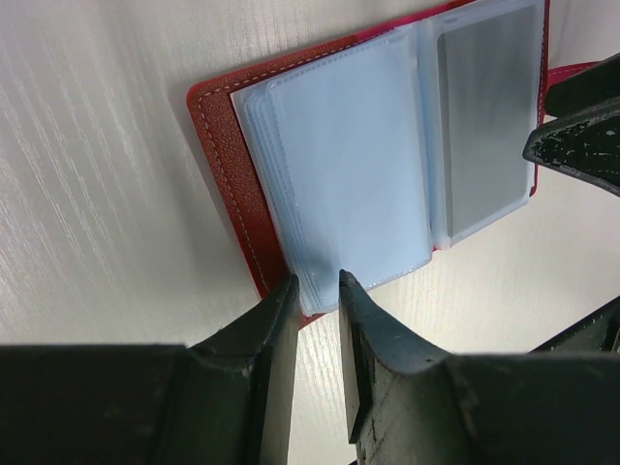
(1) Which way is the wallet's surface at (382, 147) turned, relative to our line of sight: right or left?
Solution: right
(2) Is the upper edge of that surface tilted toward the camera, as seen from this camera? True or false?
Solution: true
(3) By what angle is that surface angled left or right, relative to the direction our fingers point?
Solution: 30 degrees right
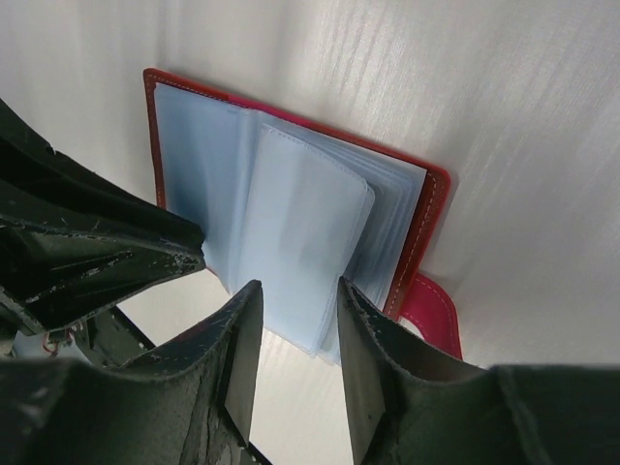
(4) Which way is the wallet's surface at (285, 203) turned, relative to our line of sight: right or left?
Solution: left
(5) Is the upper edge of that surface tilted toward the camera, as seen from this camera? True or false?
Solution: true
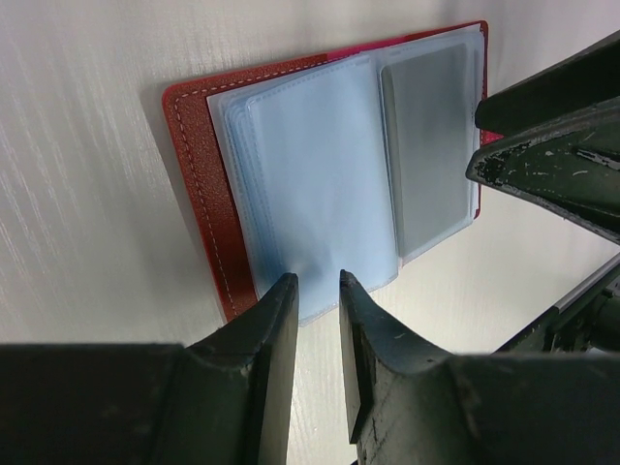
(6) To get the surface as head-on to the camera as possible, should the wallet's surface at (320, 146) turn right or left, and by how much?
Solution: turn it 37 degrees left
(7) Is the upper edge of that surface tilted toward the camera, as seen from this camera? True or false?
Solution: true
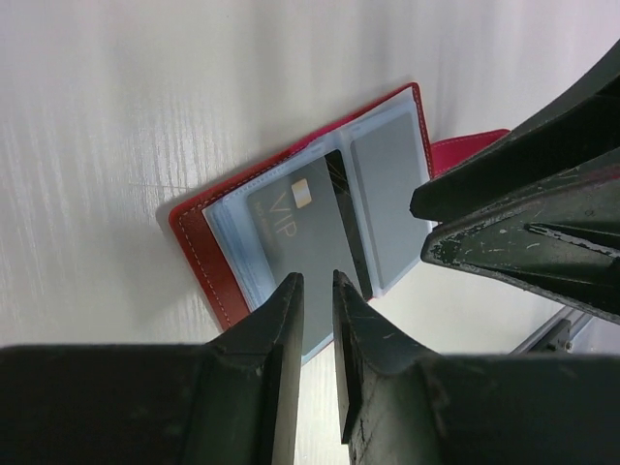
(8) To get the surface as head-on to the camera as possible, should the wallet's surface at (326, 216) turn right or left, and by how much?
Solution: turn it 43 degrees left
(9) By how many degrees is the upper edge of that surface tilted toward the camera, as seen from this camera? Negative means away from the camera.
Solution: 11
